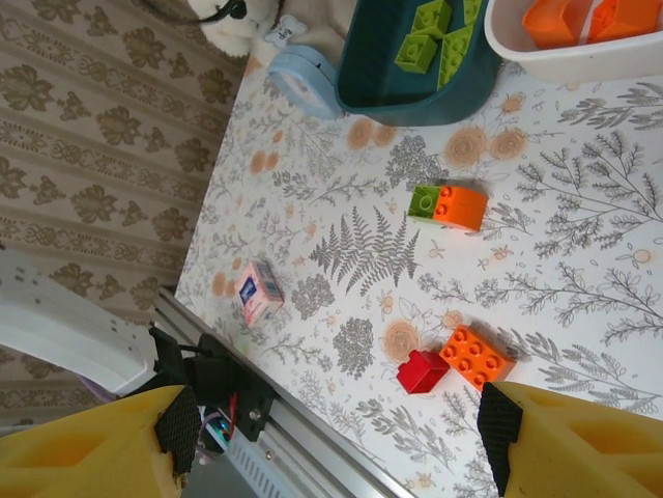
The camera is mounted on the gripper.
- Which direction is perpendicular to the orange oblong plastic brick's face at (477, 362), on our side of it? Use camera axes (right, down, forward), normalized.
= [-0.69, -0.23, -0.69]
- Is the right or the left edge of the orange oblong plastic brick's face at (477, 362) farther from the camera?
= Left
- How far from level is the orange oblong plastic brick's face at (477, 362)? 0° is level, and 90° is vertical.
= 2°
